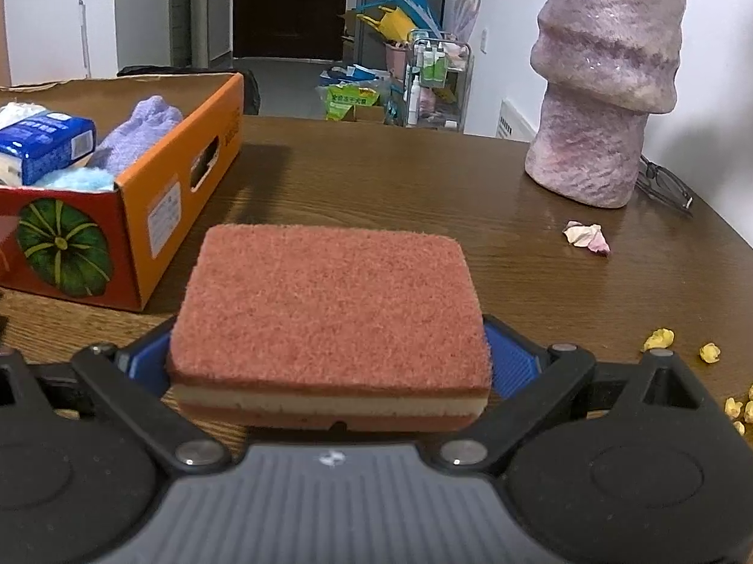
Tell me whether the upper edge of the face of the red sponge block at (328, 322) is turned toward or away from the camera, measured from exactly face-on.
away
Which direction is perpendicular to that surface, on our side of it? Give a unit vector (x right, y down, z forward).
[0.15, -0.68, -0.71]
